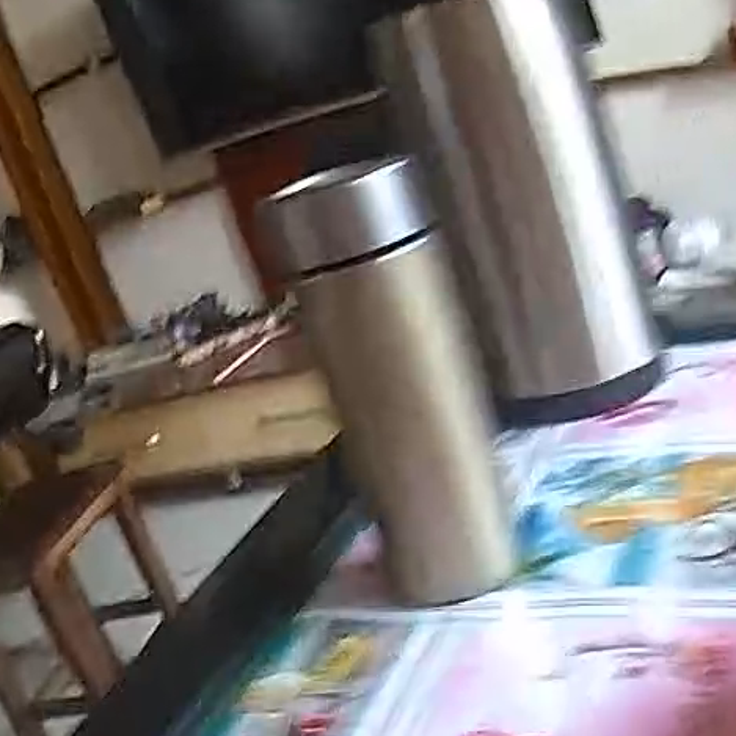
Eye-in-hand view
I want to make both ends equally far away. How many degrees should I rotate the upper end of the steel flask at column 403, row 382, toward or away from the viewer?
Turn it 18° away from the viewer.

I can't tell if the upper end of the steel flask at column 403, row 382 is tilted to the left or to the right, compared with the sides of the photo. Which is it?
To the left.

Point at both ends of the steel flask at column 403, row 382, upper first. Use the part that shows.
column 332, row 169 and column 469, row 598

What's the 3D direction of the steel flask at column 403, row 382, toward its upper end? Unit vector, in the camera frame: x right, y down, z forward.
[-0.30, -0.91, -0.27]

